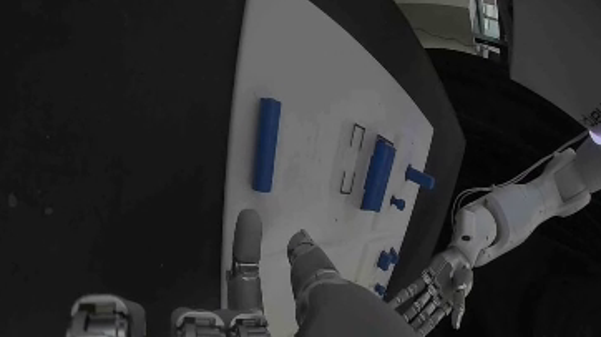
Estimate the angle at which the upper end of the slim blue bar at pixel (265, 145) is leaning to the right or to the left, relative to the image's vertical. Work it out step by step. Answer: Ends: upper (271, 98); lower (261, 192)
Result: 6° right
